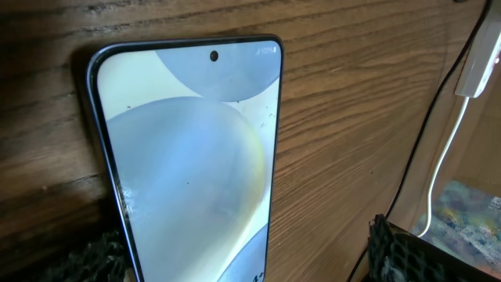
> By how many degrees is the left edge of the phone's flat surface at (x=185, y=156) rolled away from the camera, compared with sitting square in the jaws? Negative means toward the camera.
-41
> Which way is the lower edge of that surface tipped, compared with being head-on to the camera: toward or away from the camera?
Away from the camera
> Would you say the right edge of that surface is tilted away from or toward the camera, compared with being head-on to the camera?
Away from the camera
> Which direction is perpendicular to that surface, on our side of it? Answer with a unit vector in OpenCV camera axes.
x=0.65, y=0.33, z=-0.68
